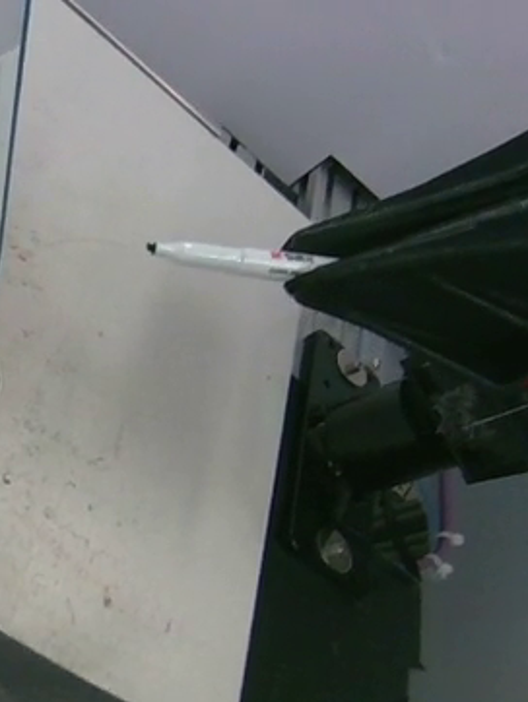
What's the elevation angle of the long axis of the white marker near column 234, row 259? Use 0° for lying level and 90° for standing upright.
24°

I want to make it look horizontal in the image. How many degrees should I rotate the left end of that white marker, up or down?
turn it down by 7°

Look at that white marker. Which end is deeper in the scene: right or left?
right

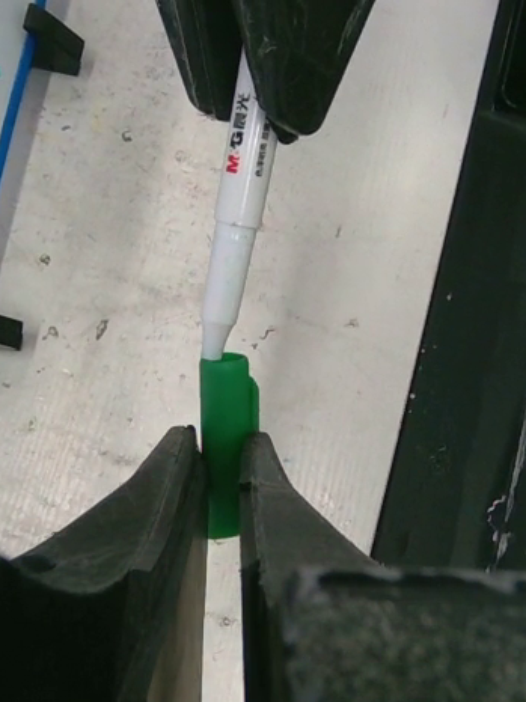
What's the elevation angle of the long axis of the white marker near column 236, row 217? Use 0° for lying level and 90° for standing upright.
29°

